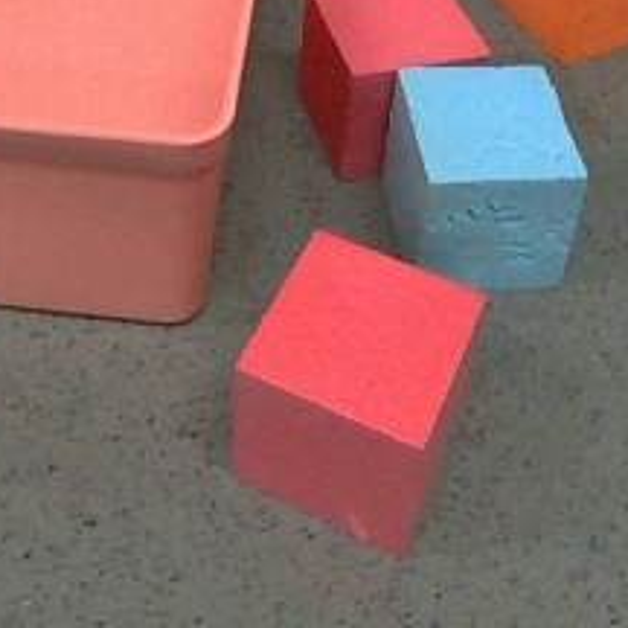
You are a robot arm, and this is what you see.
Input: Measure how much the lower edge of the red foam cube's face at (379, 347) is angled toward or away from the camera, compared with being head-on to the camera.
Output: 38° toward.
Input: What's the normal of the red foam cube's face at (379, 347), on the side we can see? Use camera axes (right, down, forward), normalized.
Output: x=0.06, y=-0.63, z=-0.78
